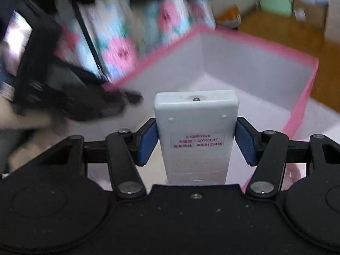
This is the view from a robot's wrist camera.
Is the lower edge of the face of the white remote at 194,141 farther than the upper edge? yes
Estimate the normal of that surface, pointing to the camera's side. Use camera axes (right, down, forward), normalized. [-0.05, 0.60, -0.80]
